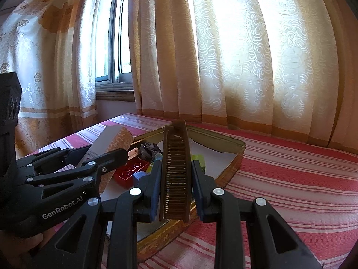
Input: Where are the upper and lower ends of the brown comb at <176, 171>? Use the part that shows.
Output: <175, 119> and <176, 222>
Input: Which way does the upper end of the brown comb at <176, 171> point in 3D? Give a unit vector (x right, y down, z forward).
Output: (-0.02, -0.81, 0.59)
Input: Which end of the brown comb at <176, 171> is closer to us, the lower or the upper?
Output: lower
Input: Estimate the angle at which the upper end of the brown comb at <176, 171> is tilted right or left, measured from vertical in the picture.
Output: 0 degrees
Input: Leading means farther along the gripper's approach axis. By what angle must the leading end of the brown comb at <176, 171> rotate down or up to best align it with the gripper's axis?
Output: turn it 36 degrees down
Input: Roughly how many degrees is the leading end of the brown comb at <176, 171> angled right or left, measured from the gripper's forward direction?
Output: 0 degrees
